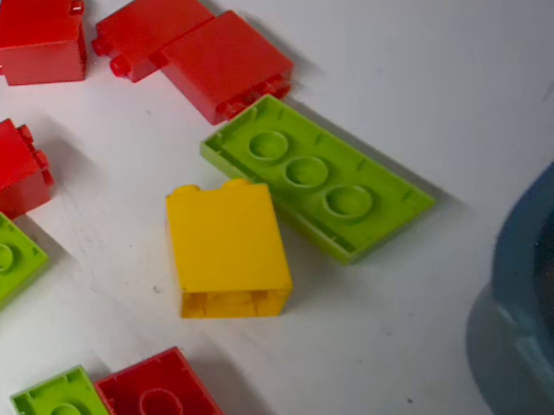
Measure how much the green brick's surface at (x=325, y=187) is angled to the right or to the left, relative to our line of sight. 7 deg to the right
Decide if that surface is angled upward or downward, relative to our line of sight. Upward
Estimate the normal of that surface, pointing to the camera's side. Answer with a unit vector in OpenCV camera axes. x=0.07, y=-0.39, z=-0.92
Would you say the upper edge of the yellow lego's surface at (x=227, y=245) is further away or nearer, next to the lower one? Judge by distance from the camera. Further away
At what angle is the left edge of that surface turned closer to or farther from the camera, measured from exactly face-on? 4 deg closer to the camera
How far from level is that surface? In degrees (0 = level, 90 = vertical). 1 deg
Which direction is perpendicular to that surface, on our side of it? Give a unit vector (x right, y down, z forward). x=0.10, y=-0.43, z=-0.90
